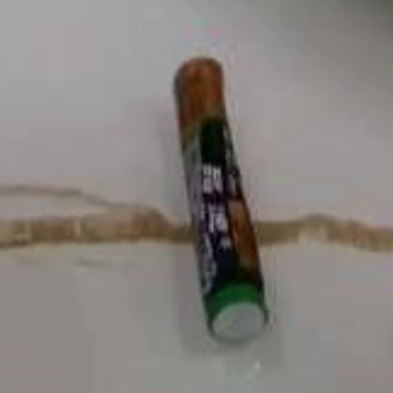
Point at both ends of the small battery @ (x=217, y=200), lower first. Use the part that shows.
(x=242, y=342) and (x=192, y=60)
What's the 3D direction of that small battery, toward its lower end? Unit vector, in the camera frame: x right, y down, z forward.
(0.16, 0.77, -0.61)
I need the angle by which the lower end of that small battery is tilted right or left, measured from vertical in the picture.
Right by 10 degrees
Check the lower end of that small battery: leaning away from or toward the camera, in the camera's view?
Toward
